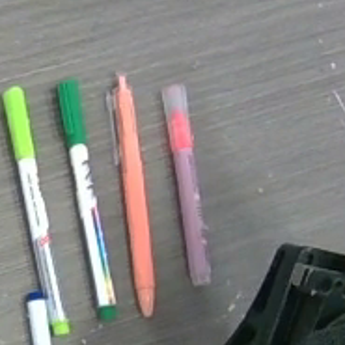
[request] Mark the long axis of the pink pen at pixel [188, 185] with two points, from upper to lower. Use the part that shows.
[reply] [172, 84] and [202, 285]
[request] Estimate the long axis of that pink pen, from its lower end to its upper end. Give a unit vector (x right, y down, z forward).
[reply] x=-0.15, y=-0.94, z=0.29
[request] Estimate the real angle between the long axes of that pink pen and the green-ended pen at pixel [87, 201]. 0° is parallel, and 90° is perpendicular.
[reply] 4°
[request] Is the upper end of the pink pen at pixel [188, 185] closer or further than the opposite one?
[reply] further
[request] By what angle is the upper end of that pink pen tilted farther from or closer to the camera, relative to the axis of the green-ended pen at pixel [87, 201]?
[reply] farther by 2°
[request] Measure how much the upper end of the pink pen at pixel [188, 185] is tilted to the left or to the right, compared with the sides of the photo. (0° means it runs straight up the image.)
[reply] left by 8°
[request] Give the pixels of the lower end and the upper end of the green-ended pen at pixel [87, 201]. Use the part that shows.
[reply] [108, 319] and [65, 80]
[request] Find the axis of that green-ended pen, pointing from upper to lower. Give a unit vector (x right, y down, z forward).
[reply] x=0.21, y=0.95, z=-0.25
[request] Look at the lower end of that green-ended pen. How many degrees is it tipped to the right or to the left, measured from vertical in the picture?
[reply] right by 10°
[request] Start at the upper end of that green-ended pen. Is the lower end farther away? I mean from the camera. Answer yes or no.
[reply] no
